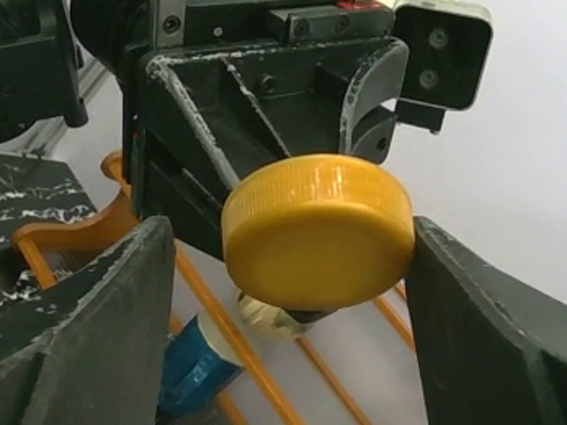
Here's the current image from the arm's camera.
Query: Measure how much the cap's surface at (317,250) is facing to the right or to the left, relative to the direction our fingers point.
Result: 1° to the left
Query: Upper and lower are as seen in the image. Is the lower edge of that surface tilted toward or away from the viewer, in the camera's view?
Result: Away from the viewer
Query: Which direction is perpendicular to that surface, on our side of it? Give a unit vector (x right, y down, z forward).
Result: x=-0.03, y=0.67, z=-0.74
